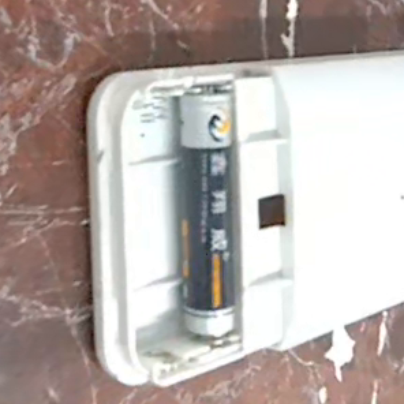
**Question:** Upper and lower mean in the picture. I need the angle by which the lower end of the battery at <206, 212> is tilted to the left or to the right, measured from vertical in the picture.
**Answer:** Right by 2°

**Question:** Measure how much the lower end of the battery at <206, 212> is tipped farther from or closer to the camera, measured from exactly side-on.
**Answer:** Farther by 12°

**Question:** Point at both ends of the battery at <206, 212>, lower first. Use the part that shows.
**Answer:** <210, 339> and <202, 89>

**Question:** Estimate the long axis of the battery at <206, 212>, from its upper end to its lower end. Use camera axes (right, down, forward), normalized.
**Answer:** [0.03, 0.98, 0.19]

